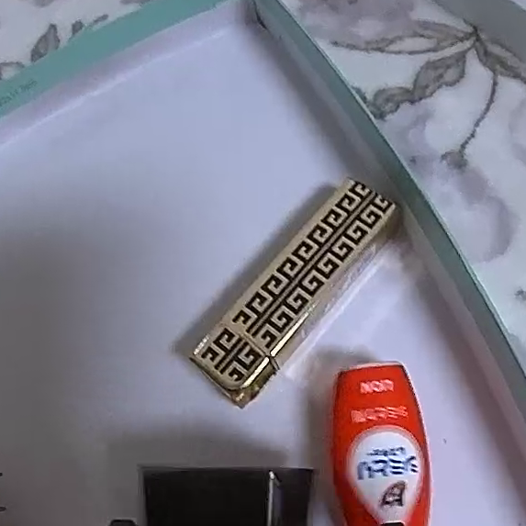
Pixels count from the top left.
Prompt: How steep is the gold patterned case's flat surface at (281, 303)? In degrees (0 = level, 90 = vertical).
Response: 1°

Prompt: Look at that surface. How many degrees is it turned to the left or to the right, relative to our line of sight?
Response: left by 8°

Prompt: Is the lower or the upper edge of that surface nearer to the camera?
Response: lower

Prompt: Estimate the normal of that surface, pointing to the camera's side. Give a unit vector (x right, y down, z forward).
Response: (-0.16, -0.42, -0.89)

